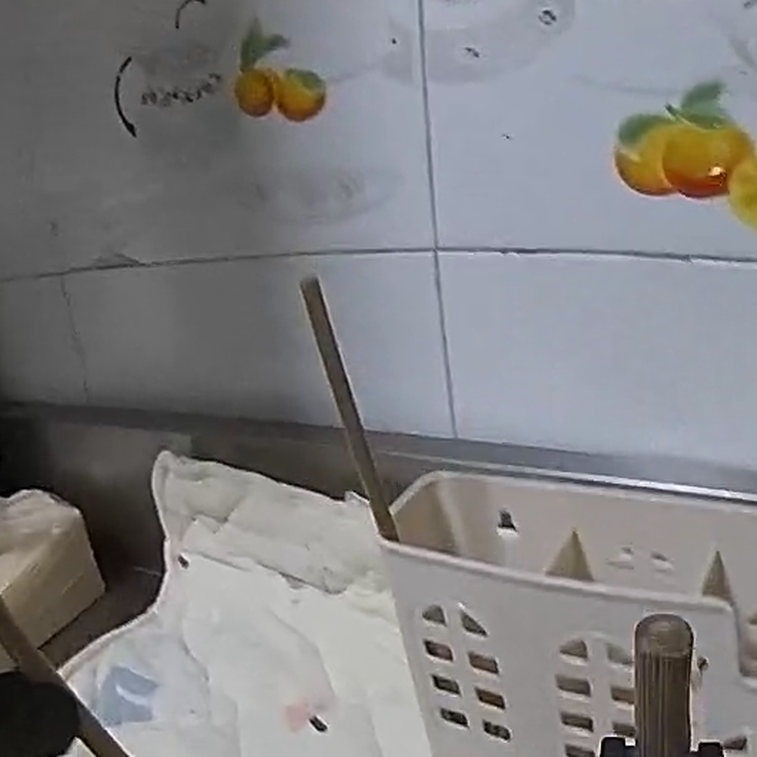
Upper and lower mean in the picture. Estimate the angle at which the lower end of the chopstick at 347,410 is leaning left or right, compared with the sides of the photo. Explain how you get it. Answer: Ends: lower 391,544; upper 308,276
Result: Right by 17°
